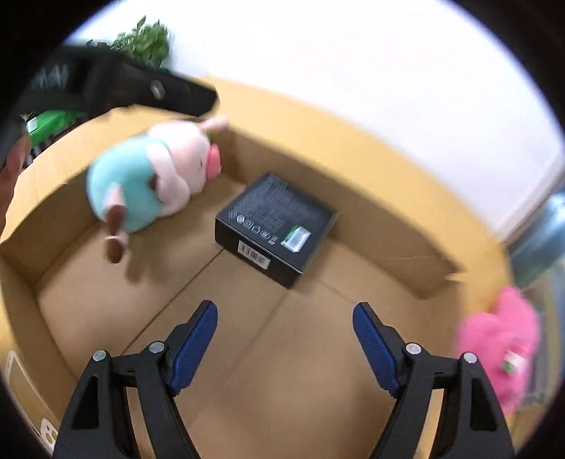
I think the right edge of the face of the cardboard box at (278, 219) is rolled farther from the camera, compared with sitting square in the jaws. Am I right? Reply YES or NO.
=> YES
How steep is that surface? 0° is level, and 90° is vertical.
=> 0°
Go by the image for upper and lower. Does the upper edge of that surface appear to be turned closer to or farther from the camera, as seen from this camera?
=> farther
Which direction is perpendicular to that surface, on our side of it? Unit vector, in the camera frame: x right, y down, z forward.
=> [0.23, -0.63, -0.74]
